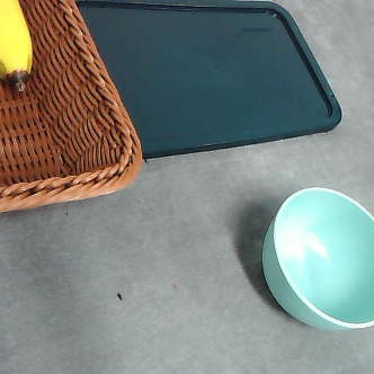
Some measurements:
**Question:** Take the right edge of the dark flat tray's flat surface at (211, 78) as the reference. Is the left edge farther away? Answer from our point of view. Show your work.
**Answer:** Normal (right, down, forward): x=0.38, y=-0.50, z=-0.78
Result: no

